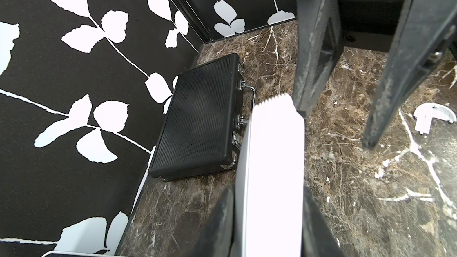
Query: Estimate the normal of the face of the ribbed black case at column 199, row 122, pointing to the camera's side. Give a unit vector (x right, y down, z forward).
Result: x=-0.50, y=-0.44, z=-0.74
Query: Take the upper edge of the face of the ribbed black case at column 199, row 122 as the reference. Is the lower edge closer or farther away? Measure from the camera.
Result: closer
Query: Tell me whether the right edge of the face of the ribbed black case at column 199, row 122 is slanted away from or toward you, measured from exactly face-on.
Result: toward me
